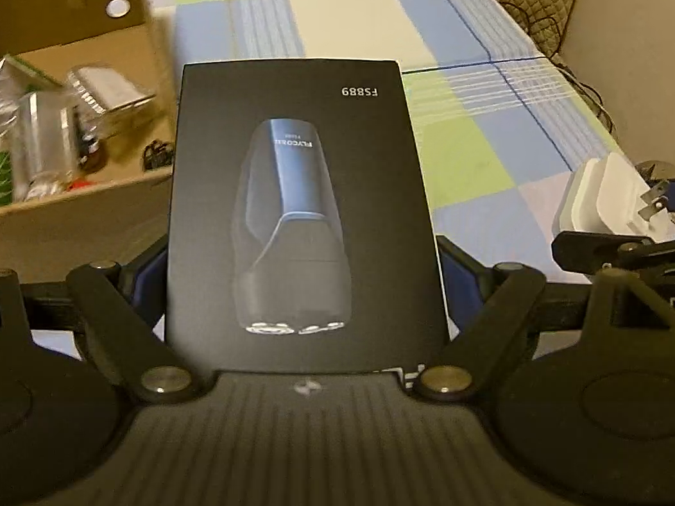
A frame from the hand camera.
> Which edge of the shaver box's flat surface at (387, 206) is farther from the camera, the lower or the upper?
Upper.
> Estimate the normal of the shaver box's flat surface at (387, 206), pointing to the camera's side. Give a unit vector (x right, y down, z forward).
(0.11, -0.30, -0.95)
